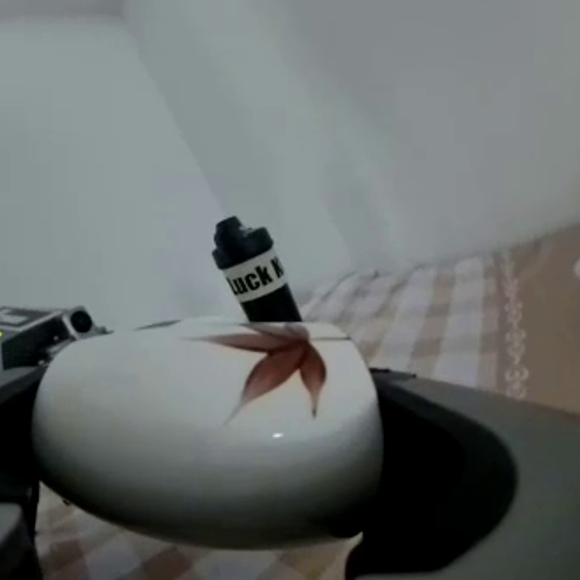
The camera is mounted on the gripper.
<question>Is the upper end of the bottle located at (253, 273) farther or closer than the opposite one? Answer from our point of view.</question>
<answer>closer</answer>
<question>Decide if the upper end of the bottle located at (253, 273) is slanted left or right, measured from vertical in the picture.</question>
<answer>left</answer>
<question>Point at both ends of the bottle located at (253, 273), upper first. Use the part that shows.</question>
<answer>(225, 219) and (282, 330)</answer>
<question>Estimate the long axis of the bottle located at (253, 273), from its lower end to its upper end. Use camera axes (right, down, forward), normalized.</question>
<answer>[-0.42, -0.86, -0.30]</answer>
